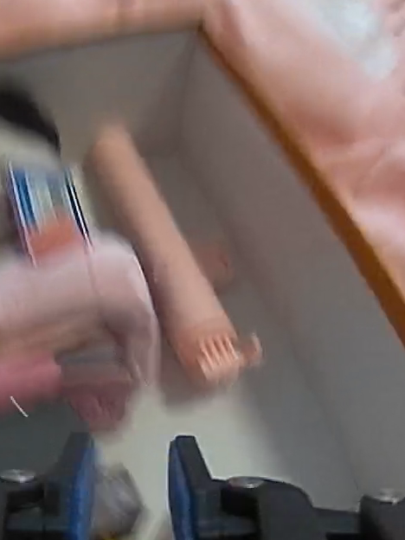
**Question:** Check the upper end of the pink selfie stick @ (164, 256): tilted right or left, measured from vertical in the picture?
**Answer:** left

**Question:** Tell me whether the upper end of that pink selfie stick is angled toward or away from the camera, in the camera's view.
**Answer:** away from the camera

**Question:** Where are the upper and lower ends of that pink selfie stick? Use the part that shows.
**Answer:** (102, 128) and (225, 385)

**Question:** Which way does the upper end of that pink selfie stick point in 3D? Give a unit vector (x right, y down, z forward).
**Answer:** [-0.39, -0.76, 0.51]

